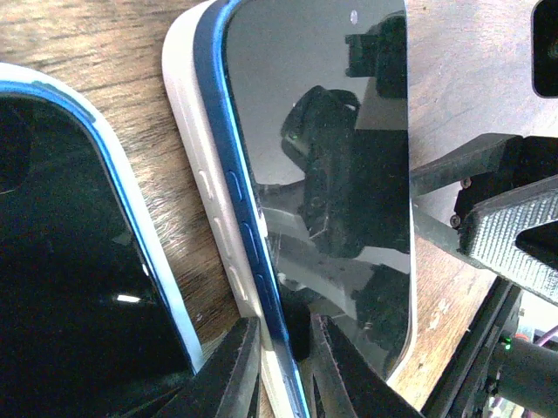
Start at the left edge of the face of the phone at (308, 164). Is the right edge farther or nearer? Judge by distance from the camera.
farther
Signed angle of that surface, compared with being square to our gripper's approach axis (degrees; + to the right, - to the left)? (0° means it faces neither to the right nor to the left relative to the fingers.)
43
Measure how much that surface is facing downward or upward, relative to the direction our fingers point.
up by 13°
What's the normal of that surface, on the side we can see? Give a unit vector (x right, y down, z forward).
x=0.66, y=0.14, z=-0.74
